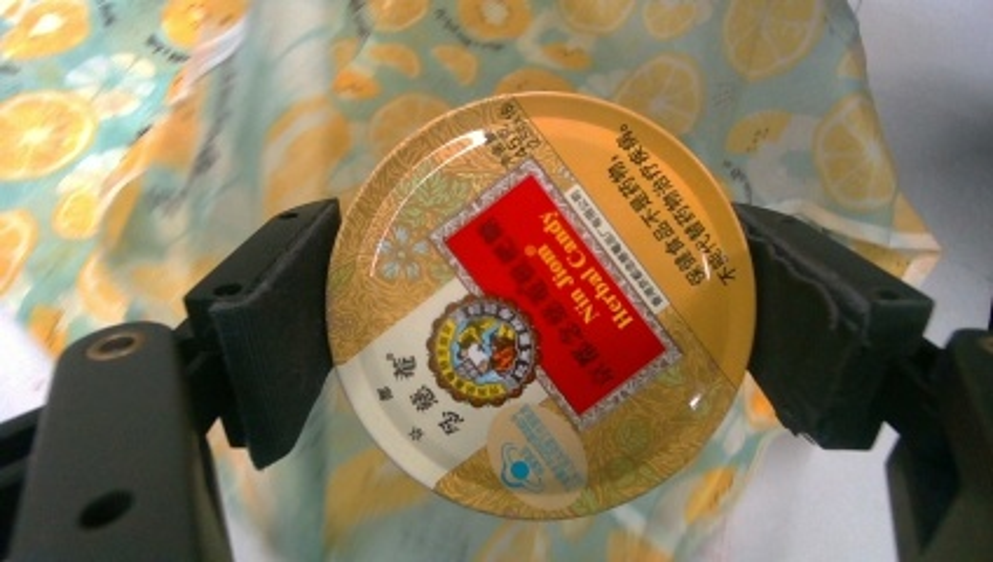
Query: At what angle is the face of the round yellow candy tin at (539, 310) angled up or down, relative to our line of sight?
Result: Down by 5 deg.
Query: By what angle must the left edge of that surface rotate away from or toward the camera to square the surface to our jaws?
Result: 0 deg.
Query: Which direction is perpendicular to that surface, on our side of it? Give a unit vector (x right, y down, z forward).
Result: (-0.01, 0.03, -1.00)
